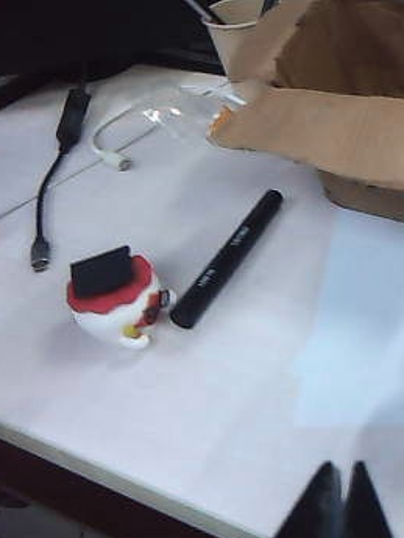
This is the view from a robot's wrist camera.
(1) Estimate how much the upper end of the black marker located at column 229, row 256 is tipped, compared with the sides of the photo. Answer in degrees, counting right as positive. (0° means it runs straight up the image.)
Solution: 37
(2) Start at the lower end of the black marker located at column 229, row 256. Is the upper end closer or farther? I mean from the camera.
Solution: farther
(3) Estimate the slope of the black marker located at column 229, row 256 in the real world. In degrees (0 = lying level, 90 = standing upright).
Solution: 0 deg
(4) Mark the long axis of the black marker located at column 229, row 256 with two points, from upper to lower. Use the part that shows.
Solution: column 278, row 192 and column 177, row 324
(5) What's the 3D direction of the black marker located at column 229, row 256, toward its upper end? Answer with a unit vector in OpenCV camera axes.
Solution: (0.49, -0.65, 0.58)
